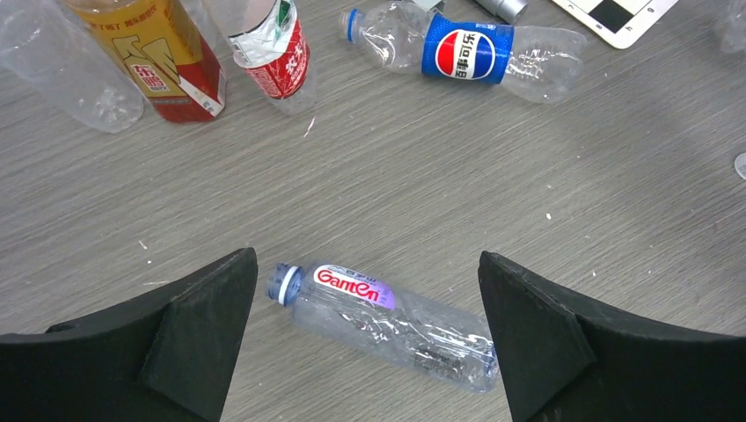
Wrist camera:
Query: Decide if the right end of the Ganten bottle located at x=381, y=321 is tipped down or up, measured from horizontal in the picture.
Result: Down.
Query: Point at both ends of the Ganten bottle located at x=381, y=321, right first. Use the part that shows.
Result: x=502, y=366 and x=269, y=279
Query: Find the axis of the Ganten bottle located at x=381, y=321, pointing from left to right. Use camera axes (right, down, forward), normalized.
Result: (0.94, 0.32, -0.10)
